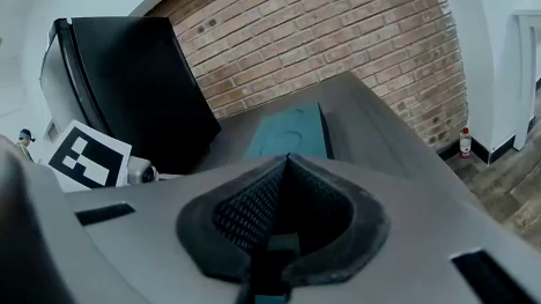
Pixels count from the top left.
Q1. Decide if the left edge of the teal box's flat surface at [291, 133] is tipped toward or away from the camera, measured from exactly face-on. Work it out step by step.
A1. Normal (right, down, forward): (-0.45, -0.74, -0.50)
Result: away

